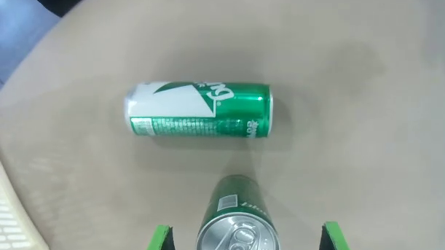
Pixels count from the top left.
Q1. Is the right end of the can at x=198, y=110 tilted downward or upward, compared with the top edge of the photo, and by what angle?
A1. 1° downward

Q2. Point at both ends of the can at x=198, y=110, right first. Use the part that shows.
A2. x=272, y=112 and x=124, y=110

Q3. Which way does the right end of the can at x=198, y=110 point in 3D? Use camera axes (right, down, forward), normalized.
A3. x=1.00, y=0.03, z=-0.06

